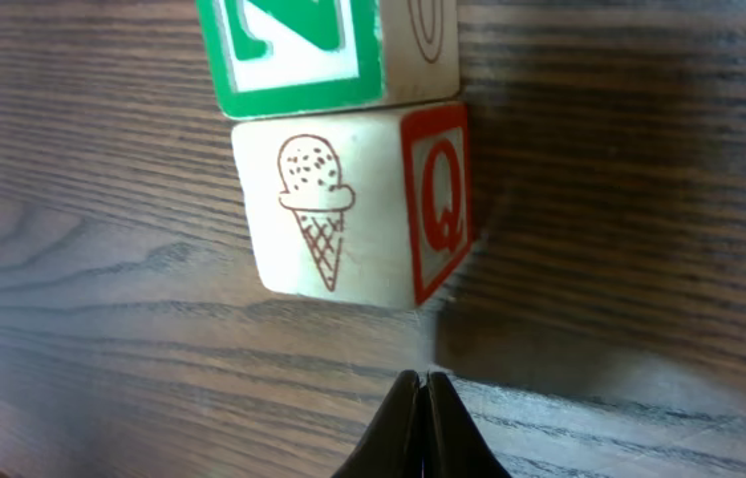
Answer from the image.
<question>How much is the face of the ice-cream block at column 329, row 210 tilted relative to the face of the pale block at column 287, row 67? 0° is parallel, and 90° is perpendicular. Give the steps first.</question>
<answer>Normal (right, down, forward): x=-0.44, y=0.34, z=-0.83
Other normal: x=-0.46, y=0.33, z=-0.82
Result: 2 degrees</answer>
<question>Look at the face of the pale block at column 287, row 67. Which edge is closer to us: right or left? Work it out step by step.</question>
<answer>Normal (right, down, forward): x=-0.46, y=0.33, z=-0.82
Result: right</answer>
